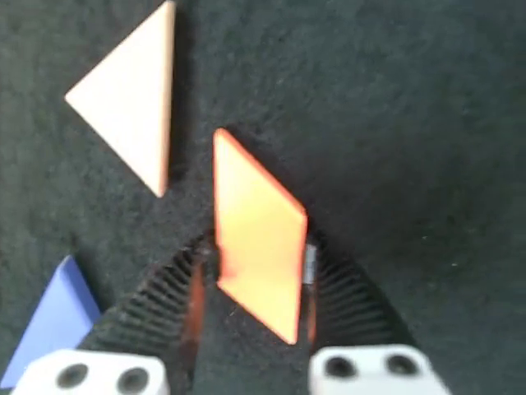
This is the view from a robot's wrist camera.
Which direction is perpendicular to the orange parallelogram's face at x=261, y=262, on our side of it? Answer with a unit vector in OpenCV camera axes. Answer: (-0.14, 0.44, -0.89)
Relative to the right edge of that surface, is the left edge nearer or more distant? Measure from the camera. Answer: more distant
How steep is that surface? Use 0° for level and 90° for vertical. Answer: 8°
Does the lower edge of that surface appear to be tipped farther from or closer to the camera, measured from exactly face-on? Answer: farther from the camera
